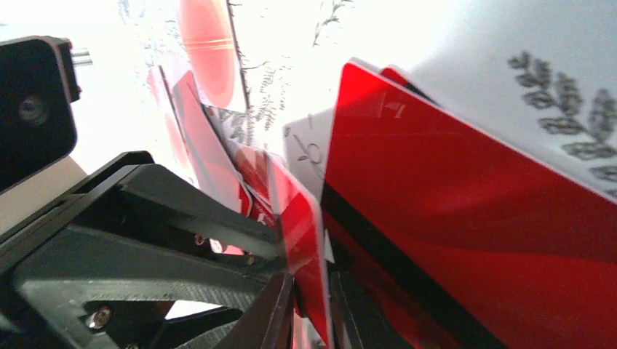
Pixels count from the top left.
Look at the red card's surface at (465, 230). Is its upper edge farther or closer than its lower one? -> closer
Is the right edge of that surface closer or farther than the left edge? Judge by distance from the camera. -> closer
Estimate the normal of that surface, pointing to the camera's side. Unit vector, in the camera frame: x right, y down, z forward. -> (-0.80, 0.31, -0.51)
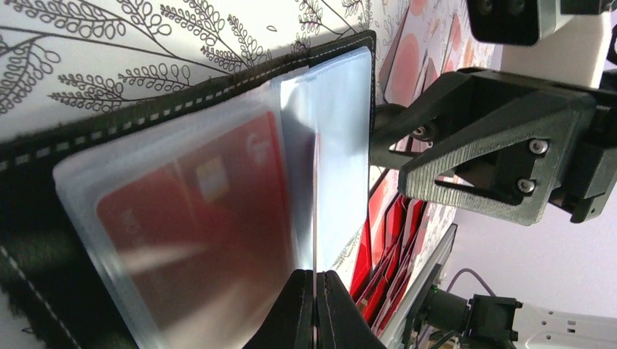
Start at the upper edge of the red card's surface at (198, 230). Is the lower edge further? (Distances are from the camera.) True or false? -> true
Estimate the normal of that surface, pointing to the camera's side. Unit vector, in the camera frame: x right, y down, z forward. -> (0.80, 0.22, -0.56)
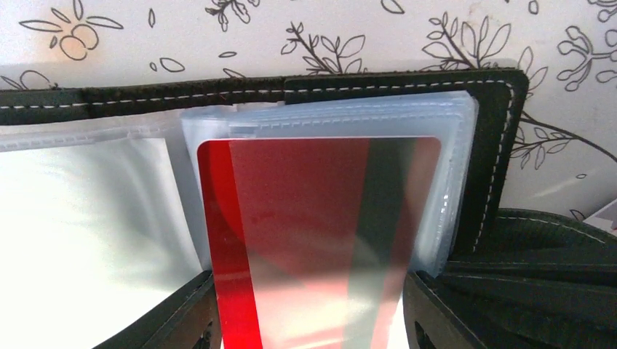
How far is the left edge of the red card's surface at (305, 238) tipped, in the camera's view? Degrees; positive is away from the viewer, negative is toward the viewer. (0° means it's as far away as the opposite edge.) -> -6
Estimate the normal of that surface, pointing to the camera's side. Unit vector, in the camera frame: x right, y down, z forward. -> (0.09, 0.46, -0.88)
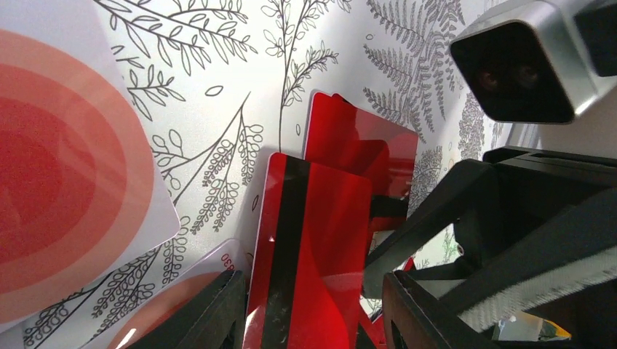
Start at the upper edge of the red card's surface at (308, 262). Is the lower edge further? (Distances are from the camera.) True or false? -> true
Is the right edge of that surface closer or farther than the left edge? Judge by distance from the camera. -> farther
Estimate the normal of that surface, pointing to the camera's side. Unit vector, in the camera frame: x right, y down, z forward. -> (0.67, 0.08, -0.73)
